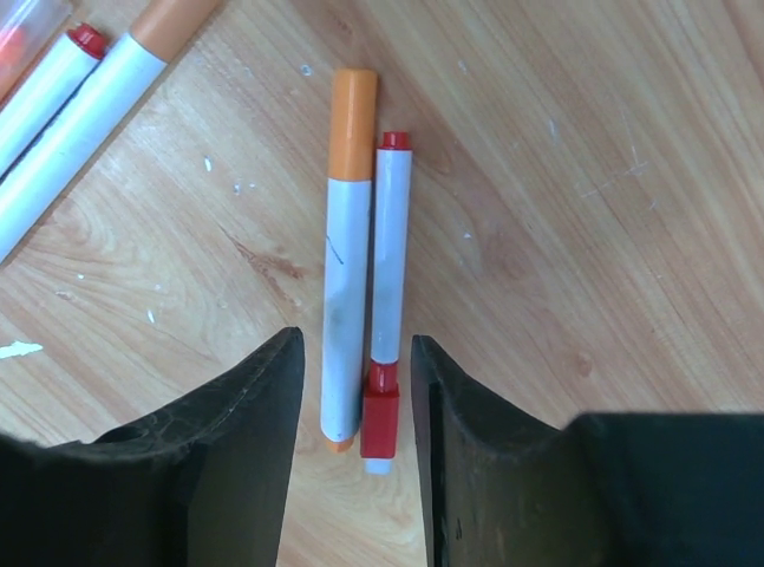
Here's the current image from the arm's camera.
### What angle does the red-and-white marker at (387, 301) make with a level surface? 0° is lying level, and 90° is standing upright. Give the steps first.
Ends: upper (397, 132); lower (377, 474)
Axis, lower to upper (right, down, forward): x=0.05, y=-0.96, z=-0.28
Up: x=0.04, y=0.32, z=-0.95
Result: 2°

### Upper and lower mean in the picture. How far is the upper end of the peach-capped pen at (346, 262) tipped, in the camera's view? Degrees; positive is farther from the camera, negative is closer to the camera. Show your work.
Ends: upper (354, 68); lower (339, 451)
Axis, lower to upper (right, down, forward): x=0.06, y=-0.95, z=-0.31
Result: -19

